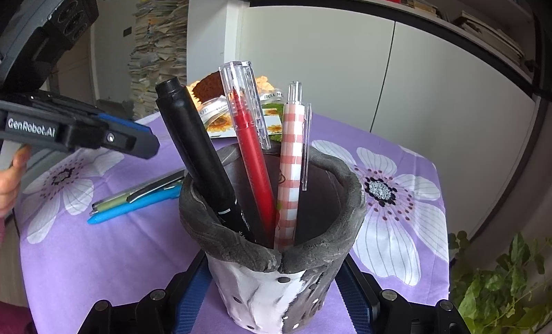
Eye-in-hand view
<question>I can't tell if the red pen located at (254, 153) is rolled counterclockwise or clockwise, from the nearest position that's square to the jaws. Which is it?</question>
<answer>counterclockwise</answer>
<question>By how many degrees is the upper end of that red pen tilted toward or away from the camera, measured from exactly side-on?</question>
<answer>toward the camera by 7 degrees</answer>
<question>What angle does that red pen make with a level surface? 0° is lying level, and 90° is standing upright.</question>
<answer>63 degrees</answer>
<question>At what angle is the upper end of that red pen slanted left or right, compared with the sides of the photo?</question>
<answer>left by 12 degrees</answer>
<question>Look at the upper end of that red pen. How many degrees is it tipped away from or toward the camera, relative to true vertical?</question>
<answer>away from the camera by 23 degrees</answer>
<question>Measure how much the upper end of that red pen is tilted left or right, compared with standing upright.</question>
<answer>left by 15 degrees</answer>
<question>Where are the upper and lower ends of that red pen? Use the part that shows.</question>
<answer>(235, 60) and (274, 246)</answer>
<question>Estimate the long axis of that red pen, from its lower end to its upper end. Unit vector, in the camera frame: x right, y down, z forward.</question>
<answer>[-0.18, -0.97, -0.18]</answer>
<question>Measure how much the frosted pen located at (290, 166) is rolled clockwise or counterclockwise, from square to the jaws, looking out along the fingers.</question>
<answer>clockwise by 3 degrees</answer>
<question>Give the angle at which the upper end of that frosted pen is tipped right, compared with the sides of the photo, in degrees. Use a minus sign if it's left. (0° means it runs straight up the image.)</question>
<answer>4</answer>
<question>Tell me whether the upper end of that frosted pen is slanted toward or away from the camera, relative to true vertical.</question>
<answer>away from the camera</answer>
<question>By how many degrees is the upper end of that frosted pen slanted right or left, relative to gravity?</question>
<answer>left by 5 degrees</answer>
